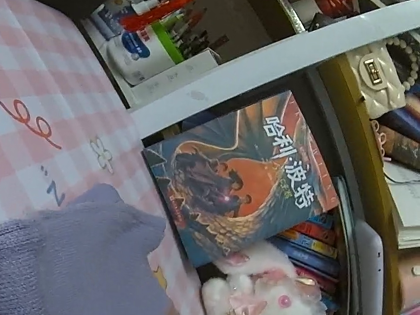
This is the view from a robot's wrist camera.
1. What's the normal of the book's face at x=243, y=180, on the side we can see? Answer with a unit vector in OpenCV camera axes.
x=0.10, y=-0.20, z=-0.98
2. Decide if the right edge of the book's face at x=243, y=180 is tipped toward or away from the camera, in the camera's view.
away from the camera
